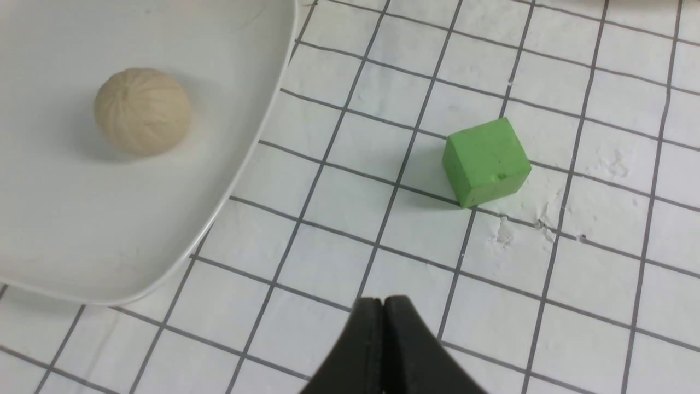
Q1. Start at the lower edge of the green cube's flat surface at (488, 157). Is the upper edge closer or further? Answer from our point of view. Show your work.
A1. Normal (right, down, forward): (-0.07, -0.37, -0.93)
Result: further

